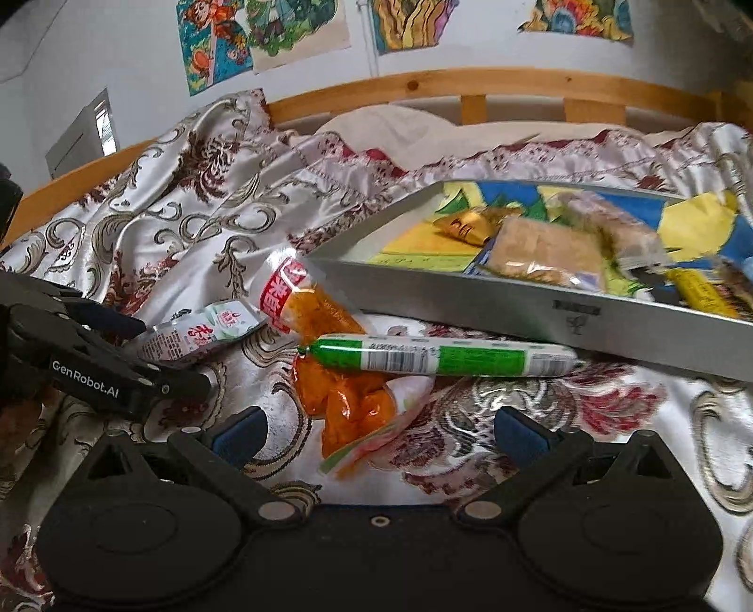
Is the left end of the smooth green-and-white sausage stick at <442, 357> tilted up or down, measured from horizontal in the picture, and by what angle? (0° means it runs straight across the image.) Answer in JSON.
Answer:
{"direction": "up", "degrees": 3}
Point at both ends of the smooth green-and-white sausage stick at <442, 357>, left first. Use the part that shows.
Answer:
<305, 348> and <578, 363>
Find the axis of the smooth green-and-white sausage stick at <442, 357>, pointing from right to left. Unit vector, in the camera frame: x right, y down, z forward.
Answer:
x=-1.00, y=-0.07, z=0.00
